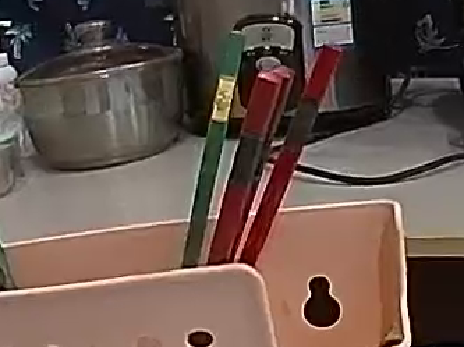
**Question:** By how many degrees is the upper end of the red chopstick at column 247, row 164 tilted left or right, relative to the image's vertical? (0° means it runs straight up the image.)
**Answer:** Right by 17 deg

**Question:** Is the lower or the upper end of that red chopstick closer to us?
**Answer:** Upper

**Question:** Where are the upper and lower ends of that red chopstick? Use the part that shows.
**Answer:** column 277, row 63 and column 217, row 265

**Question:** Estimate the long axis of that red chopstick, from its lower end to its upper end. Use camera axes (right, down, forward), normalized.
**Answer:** x=0.21, y=-0.78, z=-0.58

